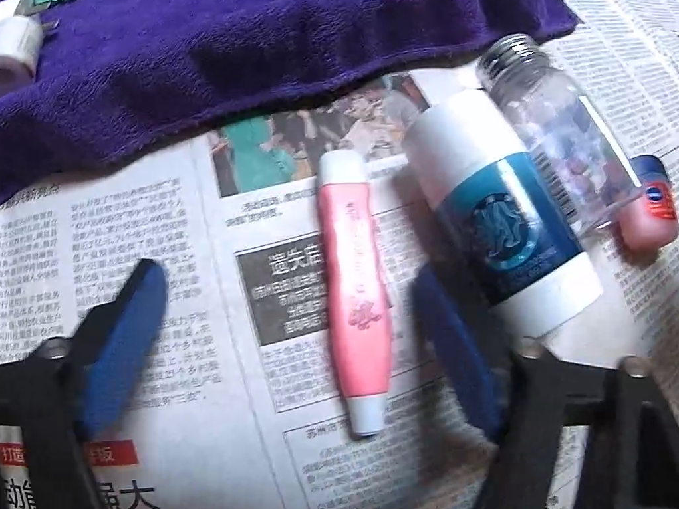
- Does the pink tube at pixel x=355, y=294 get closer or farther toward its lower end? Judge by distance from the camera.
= Closer
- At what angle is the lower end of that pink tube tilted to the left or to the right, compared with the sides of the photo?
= Right by 6 degrees
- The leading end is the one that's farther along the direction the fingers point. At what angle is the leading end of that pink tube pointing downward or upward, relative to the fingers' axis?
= Up by 44 degrees
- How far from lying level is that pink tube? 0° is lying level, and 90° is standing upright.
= 1 degree
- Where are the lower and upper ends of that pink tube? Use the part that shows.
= x=366, y=438 and x=338, y=149
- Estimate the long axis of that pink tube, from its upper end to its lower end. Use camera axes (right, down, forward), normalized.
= x=0.10, y=0.95, z=-0.29
